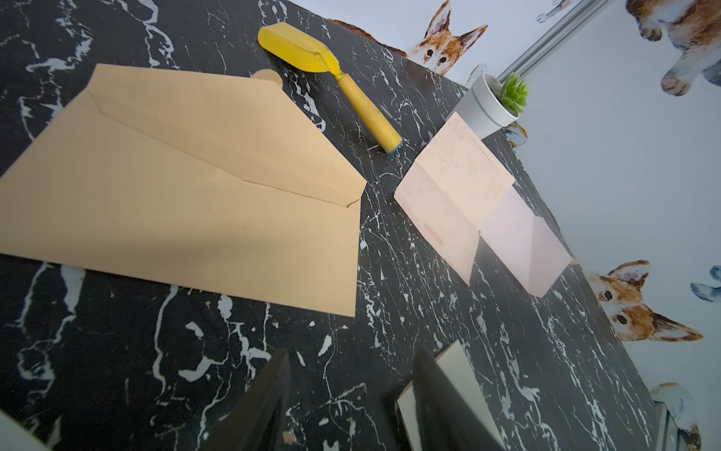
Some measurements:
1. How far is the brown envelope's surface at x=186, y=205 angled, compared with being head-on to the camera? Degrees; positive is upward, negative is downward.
27
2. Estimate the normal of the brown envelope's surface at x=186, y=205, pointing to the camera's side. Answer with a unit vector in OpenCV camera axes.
x=0.55, y=-0.39, z=-0.74
